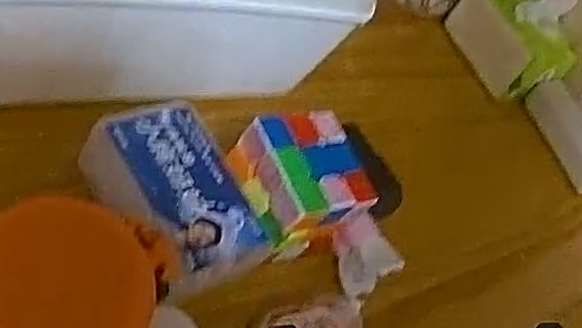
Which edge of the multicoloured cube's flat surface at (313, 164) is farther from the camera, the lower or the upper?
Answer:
the upper edge
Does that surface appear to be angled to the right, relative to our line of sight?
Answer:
yep
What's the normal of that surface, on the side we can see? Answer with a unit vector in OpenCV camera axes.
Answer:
x=0.53, y=-0.55, z=-0.65
